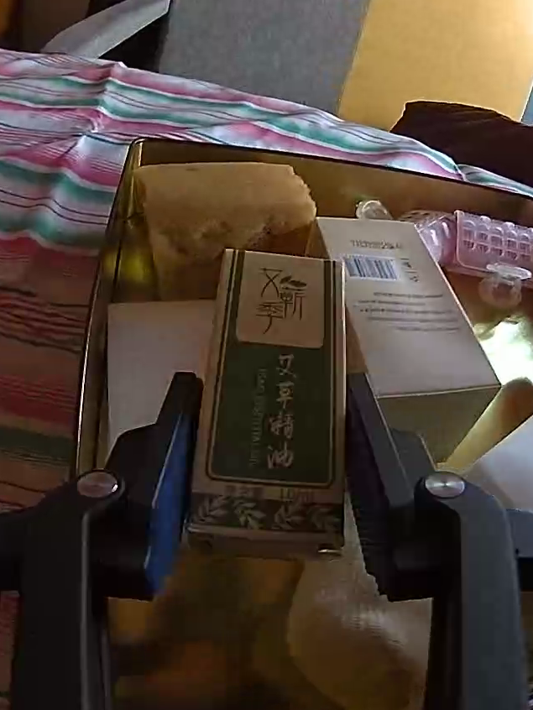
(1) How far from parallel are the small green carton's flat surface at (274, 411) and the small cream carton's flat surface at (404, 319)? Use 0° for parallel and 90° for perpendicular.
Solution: 16°
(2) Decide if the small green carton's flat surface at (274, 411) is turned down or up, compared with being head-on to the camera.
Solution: Up
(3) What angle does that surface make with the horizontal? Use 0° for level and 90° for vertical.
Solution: 18°
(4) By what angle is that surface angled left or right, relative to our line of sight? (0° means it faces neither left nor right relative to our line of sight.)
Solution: Right by 5°
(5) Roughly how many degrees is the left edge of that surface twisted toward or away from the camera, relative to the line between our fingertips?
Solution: Toward by 3°
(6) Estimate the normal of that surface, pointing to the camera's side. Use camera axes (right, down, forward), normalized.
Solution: (0.07, -0.44, -0.90)
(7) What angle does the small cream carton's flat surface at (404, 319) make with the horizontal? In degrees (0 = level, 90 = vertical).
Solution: 4°
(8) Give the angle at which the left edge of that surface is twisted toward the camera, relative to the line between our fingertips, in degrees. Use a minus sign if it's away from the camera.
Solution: 10
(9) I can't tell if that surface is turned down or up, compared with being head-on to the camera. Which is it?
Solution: Up
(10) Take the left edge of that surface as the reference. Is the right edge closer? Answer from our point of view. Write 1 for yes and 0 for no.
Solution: 0
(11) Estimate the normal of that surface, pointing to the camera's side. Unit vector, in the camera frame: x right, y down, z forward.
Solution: (0.18, -0.64, -0.75)
